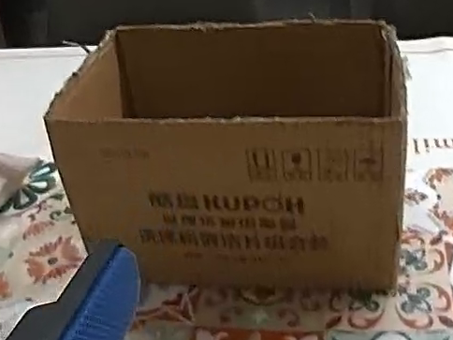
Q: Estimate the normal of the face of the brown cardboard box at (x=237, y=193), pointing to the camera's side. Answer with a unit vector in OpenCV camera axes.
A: [-0.19, 0.61, -0.77]
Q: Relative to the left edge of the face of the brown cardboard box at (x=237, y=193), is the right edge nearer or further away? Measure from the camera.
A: nearer
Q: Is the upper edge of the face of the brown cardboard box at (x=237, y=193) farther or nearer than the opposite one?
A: nearer
